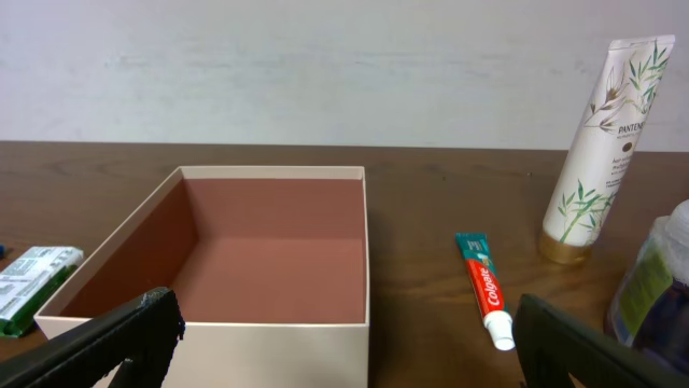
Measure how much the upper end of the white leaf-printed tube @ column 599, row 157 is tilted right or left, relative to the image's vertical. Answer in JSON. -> {"direction": "right", "degrees": 22}
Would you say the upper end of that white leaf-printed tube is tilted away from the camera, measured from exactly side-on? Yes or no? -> no
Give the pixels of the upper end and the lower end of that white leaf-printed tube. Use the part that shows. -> column 649, row 35 and column 557, row 261
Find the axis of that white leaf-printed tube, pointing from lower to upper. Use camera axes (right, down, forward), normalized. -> (0.00, -0.86, -0.51)
